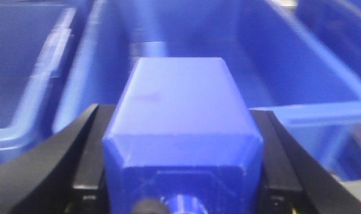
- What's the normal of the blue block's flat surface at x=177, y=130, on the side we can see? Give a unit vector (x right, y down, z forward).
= (-0.02, -0.87, -0.50)
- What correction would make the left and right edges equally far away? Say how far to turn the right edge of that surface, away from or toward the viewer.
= turn it away from the viewer by 2 deg
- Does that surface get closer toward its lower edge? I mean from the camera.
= yes
